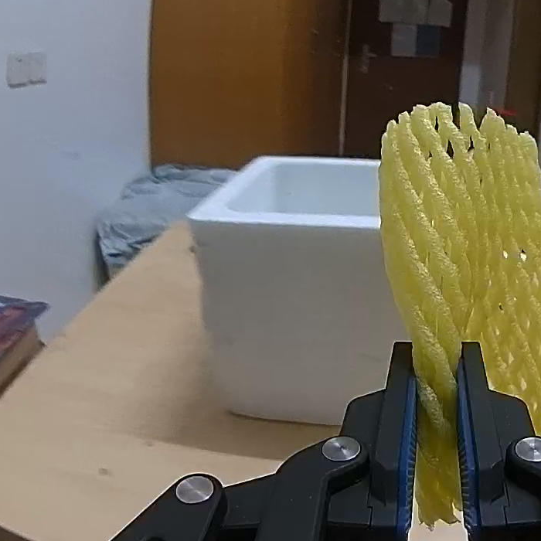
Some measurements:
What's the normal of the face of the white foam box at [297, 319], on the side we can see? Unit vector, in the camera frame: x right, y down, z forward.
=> (-0.25, 0.43, -0.87)
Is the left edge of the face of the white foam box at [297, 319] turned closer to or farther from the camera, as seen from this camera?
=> Farther.
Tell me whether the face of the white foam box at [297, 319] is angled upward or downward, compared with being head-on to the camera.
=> Down.
